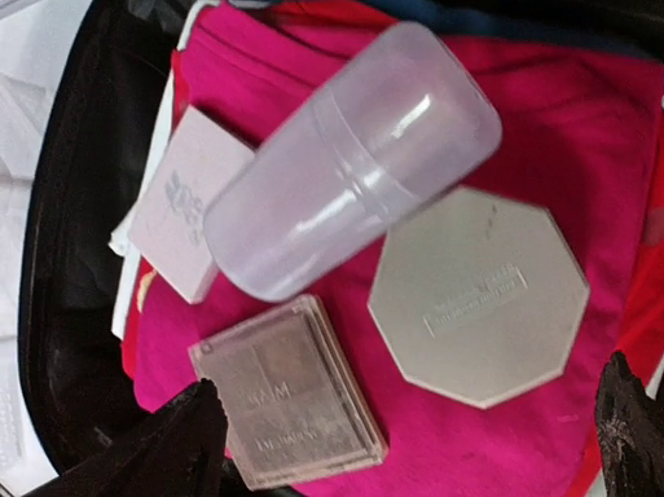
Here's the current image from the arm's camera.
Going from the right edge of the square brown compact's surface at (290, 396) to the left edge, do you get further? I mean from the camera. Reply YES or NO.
YES
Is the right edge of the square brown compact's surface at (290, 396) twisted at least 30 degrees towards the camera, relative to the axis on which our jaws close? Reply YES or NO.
NO
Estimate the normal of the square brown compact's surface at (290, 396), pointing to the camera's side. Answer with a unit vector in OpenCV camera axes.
(-0.44, 0.00, -0.90)
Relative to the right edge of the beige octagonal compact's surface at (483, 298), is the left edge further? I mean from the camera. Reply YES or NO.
YES
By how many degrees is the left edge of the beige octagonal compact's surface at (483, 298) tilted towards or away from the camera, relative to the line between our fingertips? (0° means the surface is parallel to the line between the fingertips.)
18 degrees away
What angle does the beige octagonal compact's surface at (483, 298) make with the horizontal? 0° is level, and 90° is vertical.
2 degrees
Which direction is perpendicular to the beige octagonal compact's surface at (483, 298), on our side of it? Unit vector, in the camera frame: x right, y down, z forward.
(-0.47, 0.04, -0.88)
